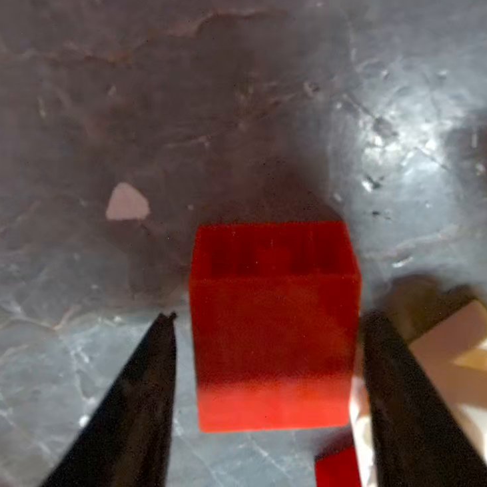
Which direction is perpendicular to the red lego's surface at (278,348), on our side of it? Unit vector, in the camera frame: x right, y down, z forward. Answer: [-0.02, 0.61, -0.80]
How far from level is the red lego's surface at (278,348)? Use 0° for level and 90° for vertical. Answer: 3°
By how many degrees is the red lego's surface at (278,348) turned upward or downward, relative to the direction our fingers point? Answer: Upward by 8°
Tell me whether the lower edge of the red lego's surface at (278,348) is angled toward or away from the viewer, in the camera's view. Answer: Away from the viewer
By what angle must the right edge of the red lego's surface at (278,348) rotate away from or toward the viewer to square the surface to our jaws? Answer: Turn it toward the viewer by 1°
